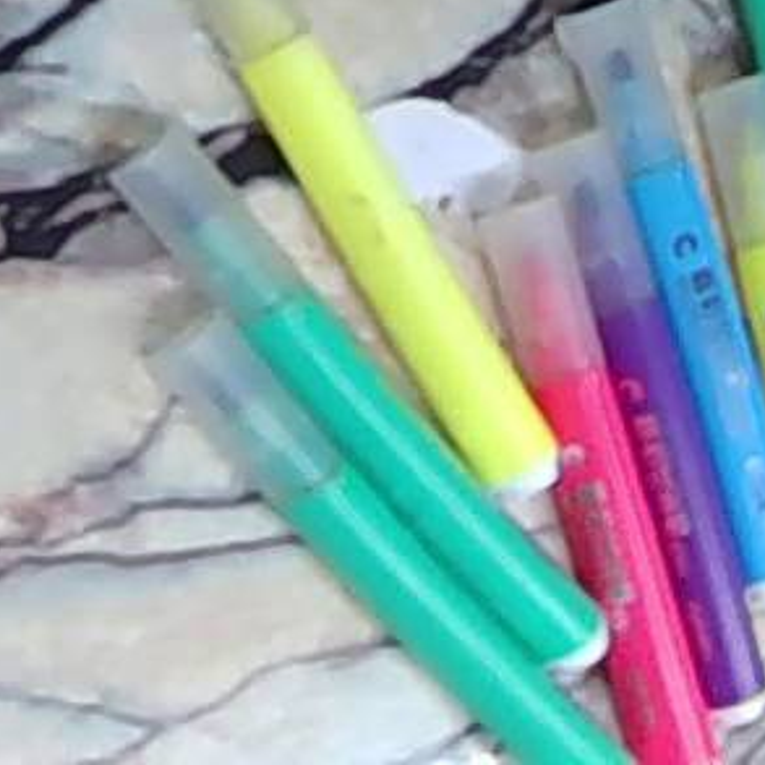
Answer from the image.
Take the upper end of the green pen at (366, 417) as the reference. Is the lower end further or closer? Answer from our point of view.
further

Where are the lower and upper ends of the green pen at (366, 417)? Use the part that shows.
(592, 665) and (144, 150)

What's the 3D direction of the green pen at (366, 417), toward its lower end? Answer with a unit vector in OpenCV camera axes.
(0.60, 0.76, 0.26)

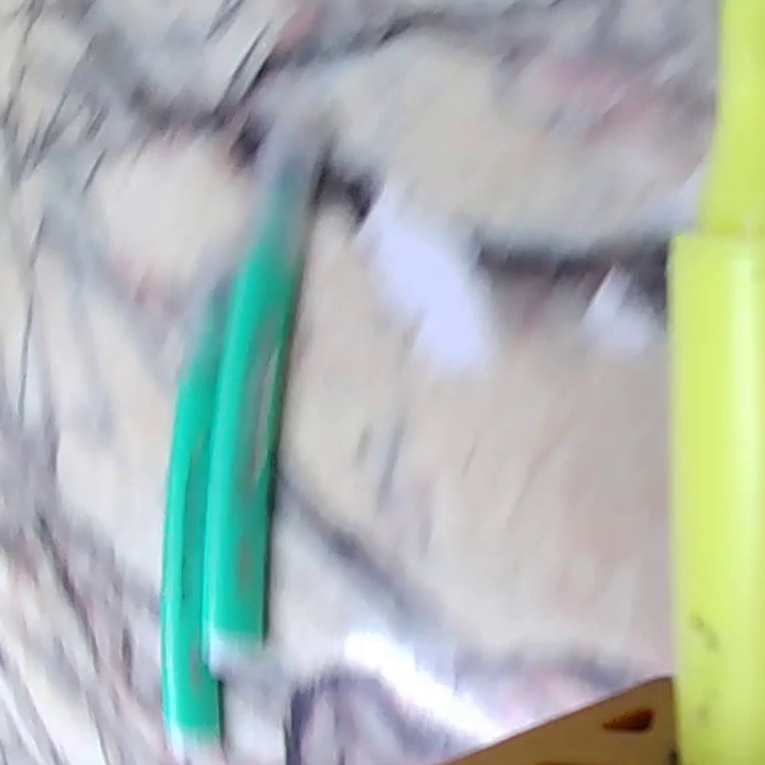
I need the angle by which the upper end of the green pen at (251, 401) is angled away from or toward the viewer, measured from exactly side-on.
away from the viewer by 3°

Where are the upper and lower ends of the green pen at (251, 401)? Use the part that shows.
(301, 126) and (236, 674)

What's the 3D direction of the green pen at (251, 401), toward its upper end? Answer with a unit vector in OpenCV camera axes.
(0.14, -0.99, 0.09)

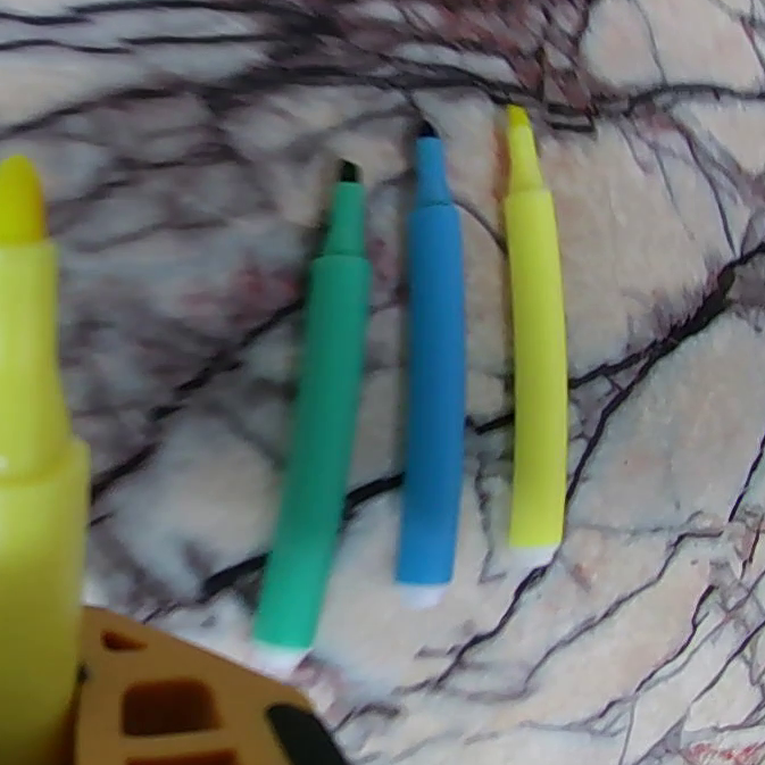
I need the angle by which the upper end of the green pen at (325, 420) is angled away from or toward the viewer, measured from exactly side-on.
away from the viewer by 6°

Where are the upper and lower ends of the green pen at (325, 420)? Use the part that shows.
(347, 161) and (275, 670)

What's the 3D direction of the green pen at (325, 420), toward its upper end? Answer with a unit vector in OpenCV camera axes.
(0.08, -0.99, 0.14)

